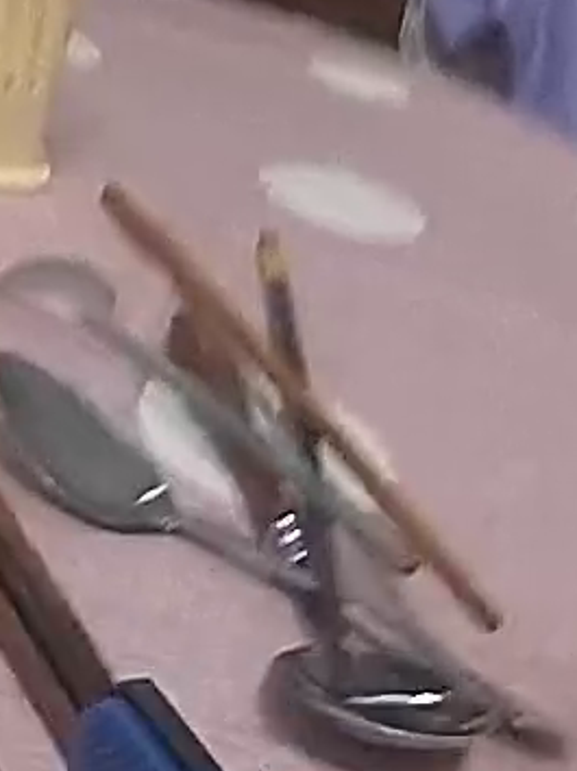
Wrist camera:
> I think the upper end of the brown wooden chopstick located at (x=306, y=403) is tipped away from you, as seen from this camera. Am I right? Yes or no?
yes
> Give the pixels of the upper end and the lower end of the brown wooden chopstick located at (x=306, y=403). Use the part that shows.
(x=101, y=191) and (x=497, y=625)
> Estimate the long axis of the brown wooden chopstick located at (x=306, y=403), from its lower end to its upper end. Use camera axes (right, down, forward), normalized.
x=-0.50, y=-0.51, z=0.70
